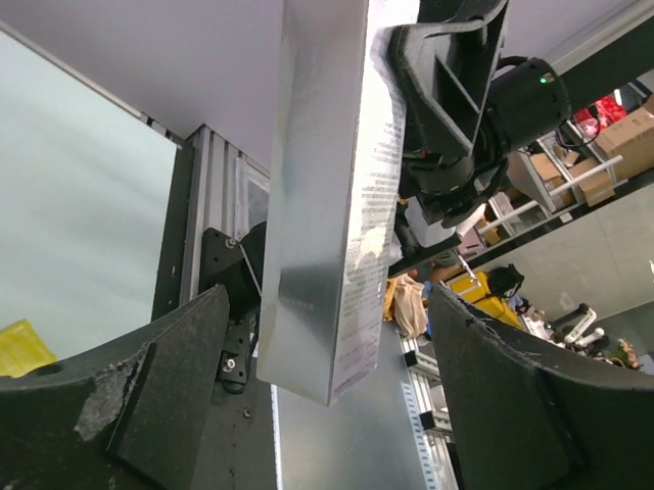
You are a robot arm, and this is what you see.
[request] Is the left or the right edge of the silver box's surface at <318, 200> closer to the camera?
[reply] The right edge
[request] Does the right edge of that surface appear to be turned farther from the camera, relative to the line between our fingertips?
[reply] No
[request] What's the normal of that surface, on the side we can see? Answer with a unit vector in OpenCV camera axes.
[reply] [-0.51, 0.07, -0.86]
